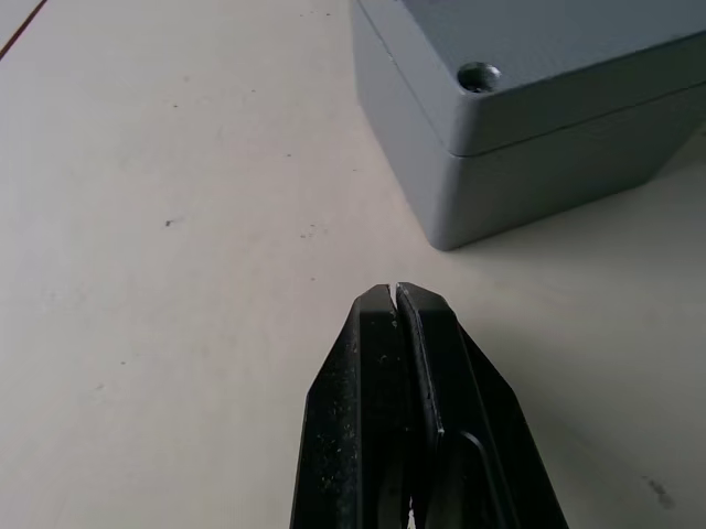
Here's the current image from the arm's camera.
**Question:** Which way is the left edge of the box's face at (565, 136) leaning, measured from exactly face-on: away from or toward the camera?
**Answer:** Toward

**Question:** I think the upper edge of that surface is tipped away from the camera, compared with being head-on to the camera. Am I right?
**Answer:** No

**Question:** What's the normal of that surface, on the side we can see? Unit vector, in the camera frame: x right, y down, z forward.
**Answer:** [0.29, 0.86, -0.43]

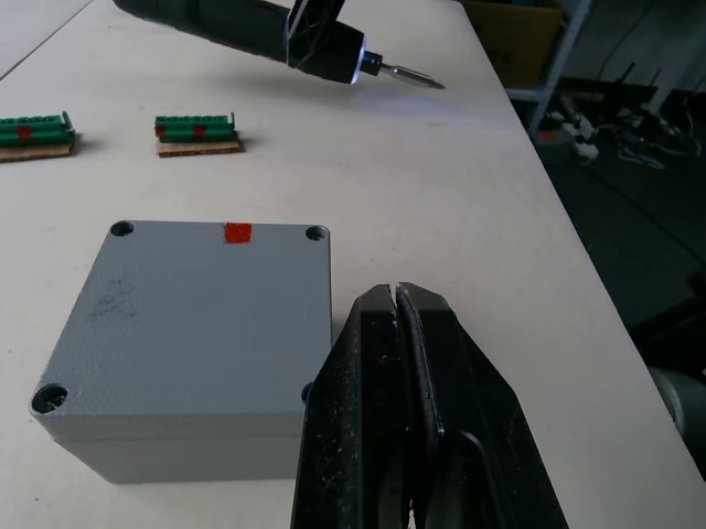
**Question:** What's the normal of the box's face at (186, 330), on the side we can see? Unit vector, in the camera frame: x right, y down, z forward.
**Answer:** [0.07, -0.68, -0.73]

